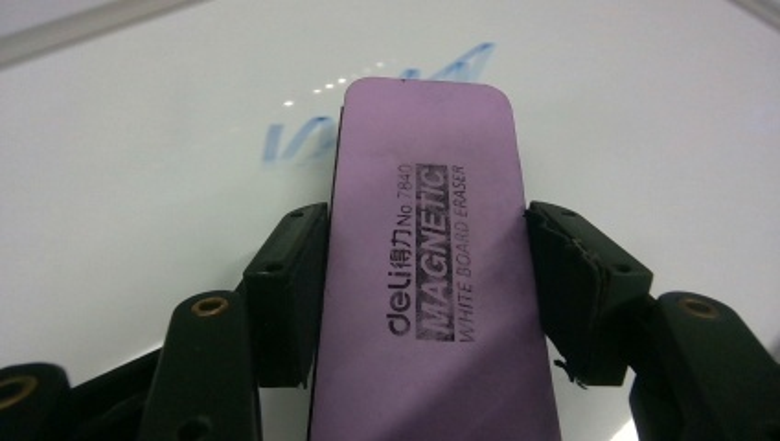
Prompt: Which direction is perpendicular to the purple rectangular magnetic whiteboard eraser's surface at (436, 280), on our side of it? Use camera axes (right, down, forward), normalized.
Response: [0.07, -0.45, -0.89]

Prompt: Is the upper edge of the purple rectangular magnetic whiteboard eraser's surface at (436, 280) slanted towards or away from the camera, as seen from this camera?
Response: Away

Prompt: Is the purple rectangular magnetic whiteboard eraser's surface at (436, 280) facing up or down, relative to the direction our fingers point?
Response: Up

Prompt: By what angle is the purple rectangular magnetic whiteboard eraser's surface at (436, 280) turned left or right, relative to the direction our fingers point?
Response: 5 degrees right

